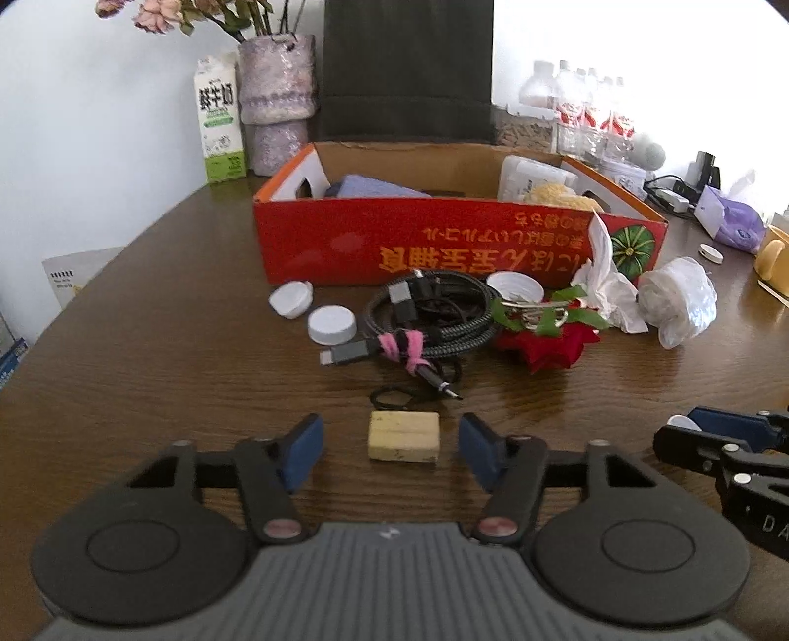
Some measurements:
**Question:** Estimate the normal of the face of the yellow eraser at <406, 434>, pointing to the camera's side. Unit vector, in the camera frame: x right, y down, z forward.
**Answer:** x=-0.01, y=-0.77, z=-0.64

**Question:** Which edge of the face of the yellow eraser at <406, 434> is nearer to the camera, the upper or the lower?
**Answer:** Lower

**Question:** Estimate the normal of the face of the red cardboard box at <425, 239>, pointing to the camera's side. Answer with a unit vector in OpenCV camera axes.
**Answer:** x=0.02, y=0.64, z=-0.76

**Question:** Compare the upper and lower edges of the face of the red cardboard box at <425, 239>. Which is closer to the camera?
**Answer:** Upper

